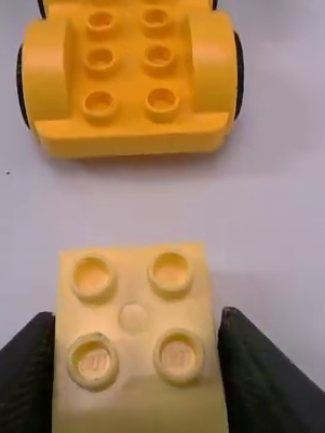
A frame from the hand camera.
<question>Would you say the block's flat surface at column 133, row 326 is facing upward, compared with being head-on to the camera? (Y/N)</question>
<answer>Y</answer>
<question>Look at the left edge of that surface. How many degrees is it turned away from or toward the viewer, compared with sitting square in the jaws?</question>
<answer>0 degrees.</answer>
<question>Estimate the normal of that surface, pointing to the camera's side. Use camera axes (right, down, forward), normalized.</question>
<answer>x=0.05, y=-0.45, z=-0.89</answer>
